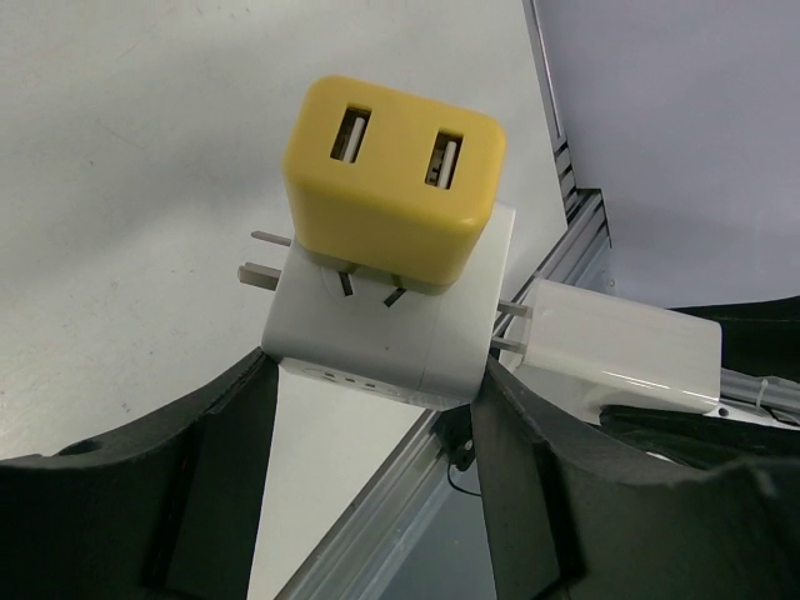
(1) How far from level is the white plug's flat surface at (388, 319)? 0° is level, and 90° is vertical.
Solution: 45 deg
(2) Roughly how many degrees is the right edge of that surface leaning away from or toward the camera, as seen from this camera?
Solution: 3 deg away
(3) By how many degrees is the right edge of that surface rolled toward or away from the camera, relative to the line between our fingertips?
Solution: 5 deg away
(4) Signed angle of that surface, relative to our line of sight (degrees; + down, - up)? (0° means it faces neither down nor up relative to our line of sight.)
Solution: -8
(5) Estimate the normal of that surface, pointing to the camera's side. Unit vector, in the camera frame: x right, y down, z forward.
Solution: x=0.08, y=-0.17, z=-0.98
